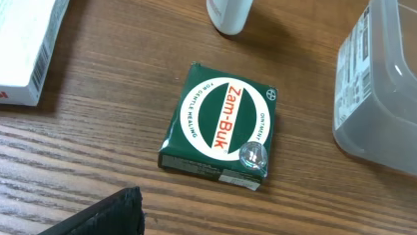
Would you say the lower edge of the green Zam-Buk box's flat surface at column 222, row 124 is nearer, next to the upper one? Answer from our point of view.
Yes.

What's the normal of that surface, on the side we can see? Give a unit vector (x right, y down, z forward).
x=0.12, y=-0.43, z=-0.89

